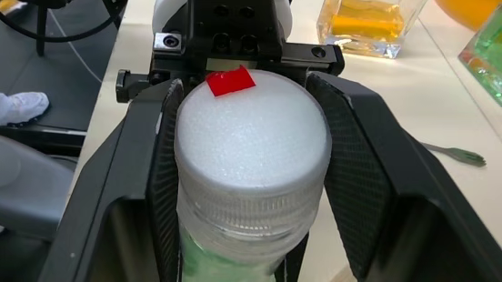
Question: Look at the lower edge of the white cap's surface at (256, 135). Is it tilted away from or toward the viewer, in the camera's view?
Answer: Toward

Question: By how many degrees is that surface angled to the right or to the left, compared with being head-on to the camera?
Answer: 5 deg right

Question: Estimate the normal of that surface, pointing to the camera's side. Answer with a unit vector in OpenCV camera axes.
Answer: (0.05, -0.59, -0.80)

